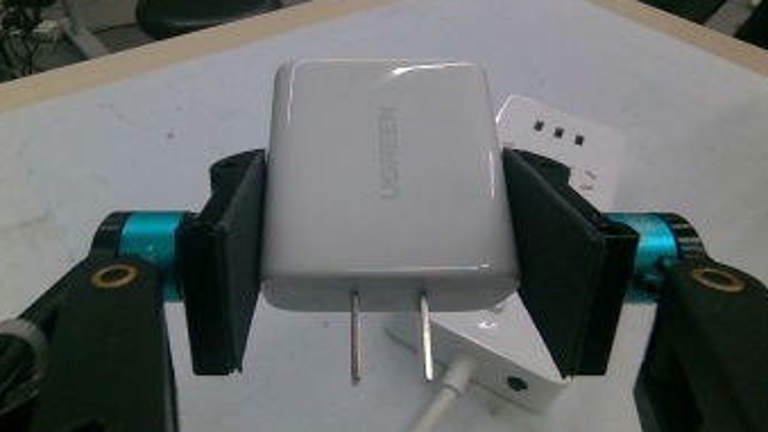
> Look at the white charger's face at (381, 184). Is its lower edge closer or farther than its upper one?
closer
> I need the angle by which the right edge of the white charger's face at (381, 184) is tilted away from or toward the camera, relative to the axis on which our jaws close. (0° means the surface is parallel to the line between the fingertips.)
0°
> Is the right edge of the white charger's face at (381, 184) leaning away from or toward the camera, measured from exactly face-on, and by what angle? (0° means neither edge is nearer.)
5° away from the camera
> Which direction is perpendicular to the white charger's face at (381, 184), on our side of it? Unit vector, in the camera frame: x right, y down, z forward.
(0.08, -0.45, -0.89)
